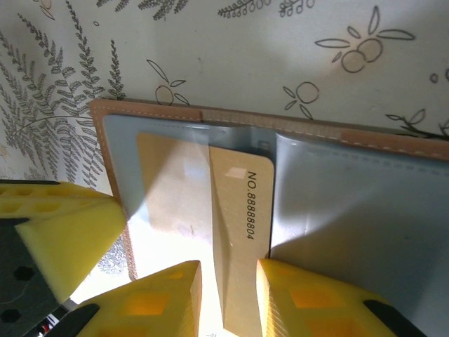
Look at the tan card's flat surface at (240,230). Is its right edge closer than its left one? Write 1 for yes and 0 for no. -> 1
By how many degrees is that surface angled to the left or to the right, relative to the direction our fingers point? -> to the left by 32°
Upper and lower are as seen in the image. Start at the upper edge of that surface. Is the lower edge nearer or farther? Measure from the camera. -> farther
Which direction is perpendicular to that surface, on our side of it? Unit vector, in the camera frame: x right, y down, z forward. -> x=-0.53, y=0.37, z=-0.76
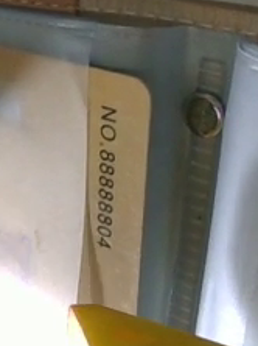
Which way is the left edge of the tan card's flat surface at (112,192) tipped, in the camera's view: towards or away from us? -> away from us
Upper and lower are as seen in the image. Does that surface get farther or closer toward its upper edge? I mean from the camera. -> closer
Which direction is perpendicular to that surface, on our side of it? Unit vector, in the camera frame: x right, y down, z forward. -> x=-0.48, y=0.41, z=-0.78
